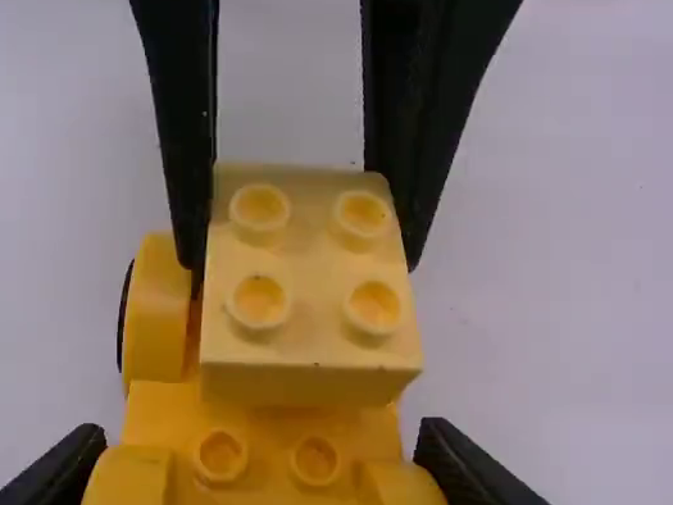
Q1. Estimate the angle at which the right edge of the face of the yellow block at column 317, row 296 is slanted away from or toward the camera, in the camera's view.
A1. away by 13°

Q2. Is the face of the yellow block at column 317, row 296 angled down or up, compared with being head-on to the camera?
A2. up

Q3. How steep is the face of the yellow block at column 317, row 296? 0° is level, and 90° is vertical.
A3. 7°

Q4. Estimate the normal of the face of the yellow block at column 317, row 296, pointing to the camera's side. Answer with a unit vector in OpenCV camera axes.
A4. (0.23, -0.55, -0.81)

